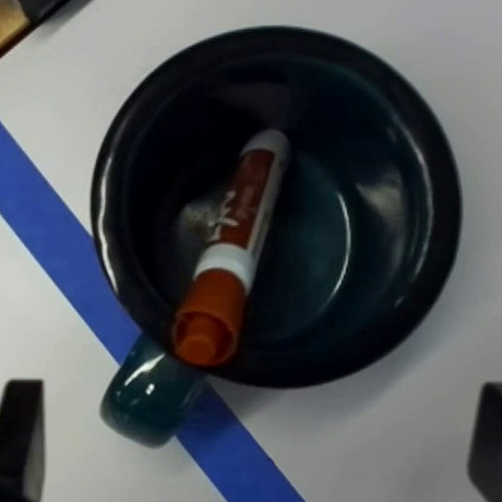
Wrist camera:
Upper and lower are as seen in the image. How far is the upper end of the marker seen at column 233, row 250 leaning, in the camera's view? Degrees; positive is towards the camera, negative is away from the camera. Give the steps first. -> Ends: upper column 274, row 129; lower column 194, row 366
Axis, lower to upper (right, down, forward): x=0.16, y=-0.55, z=0.82
Result: -56
